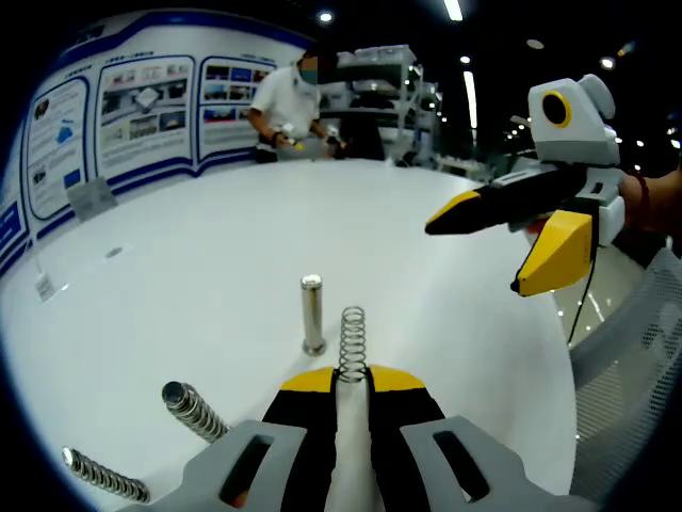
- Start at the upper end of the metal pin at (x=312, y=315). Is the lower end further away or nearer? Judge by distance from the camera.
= Further away
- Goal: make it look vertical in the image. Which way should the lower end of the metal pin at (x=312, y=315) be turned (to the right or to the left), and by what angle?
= Turn it to the left by 2°
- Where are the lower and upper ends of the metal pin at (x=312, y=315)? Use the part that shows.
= (x=314, y=355) and (x=311, y=274)
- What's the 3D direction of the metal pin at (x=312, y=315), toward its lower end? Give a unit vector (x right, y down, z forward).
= (-0.06, 0.87, 0.49)
